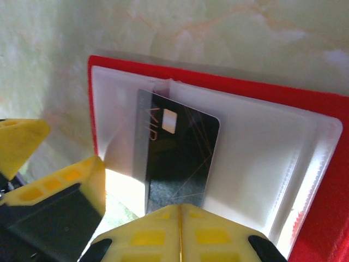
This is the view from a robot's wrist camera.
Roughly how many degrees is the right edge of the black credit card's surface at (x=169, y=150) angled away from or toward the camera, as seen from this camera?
41 deg toward.
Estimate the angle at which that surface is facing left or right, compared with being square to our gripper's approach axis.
37 deg left.
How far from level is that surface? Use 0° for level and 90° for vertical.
1 deg.
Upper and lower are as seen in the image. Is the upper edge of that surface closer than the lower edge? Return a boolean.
True
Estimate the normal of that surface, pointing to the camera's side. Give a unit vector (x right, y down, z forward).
x=-0.61, y=0.23, z=-0.76
